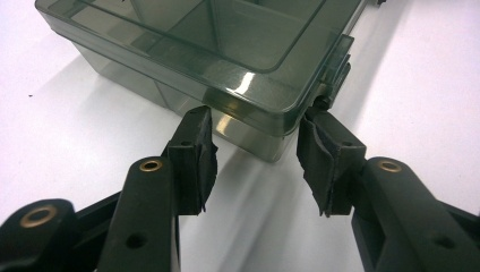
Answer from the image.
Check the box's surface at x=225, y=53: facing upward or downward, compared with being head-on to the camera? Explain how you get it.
Normal (right, down, forward): x=-0.06, y=-0.52, z=-0.85
Result: up
